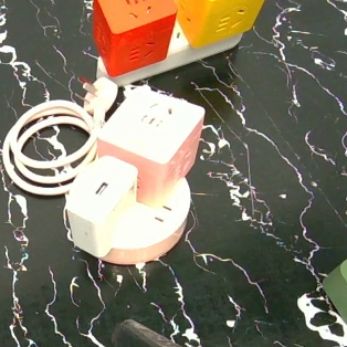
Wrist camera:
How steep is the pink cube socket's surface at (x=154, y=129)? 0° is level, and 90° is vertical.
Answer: 0 degrees.
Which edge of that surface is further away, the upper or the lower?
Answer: The upper edge.
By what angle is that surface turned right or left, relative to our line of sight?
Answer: Right by 3 degrees.
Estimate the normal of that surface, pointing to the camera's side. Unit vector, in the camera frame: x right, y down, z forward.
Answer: [0.09, -0.61, -0.79]
